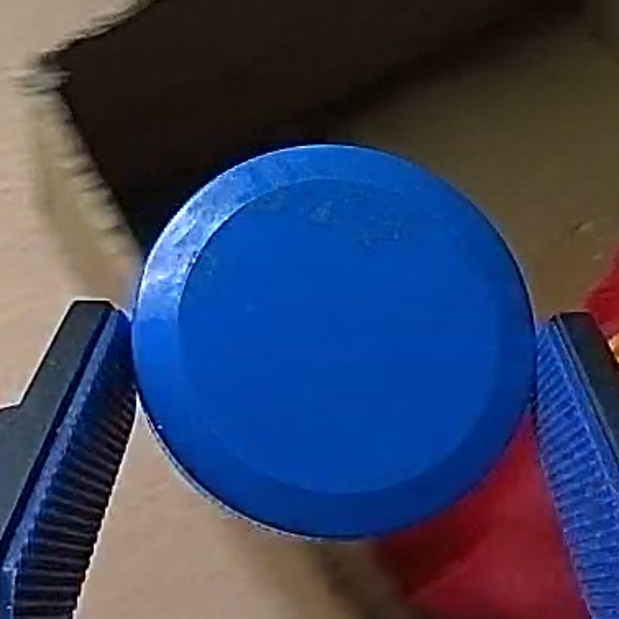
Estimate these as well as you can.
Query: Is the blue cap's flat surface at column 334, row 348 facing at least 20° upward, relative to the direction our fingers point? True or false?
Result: true
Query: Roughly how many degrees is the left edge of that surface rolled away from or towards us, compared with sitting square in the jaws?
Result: towards by 5°
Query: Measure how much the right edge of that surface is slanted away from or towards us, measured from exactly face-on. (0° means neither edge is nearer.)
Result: away by 6°
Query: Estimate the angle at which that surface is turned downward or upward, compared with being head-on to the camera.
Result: up by 8°
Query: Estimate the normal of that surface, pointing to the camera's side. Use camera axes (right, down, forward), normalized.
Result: (0.08, -0.18, -0.98)
